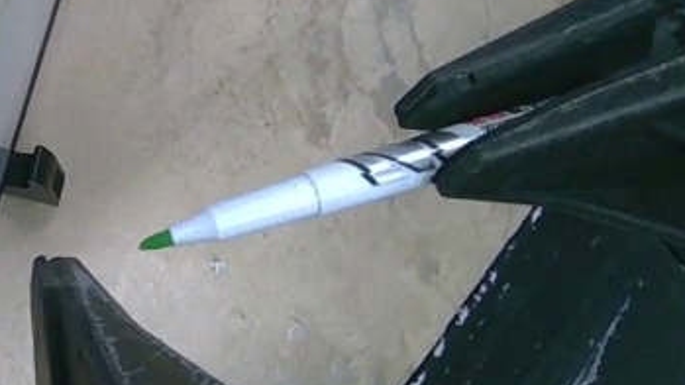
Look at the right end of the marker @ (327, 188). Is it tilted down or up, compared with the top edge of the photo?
up
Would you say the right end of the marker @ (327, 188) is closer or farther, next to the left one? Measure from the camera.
farther
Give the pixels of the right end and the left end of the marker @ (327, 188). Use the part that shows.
(538, 114) and (143, 252)
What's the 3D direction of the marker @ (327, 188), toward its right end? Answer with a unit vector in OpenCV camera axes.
x=0.91, y=-0.35, z=0.24
